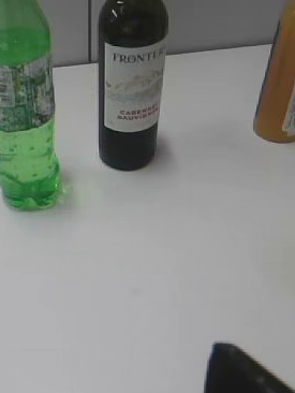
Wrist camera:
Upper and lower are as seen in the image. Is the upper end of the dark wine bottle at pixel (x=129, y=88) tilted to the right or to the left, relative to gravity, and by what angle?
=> 0 degrees
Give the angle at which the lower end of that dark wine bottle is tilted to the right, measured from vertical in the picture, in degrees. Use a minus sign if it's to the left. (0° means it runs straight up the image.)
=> -3
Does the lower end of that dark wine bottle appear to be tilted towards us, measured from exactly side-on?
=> no
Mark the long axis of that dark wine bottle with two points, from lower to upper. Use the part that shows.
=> (x=124, y=169) and (x=134, y=0)
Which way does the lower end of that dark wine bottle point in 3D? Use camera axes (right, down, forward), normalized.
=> (-0.07, 0.69, 0.72)
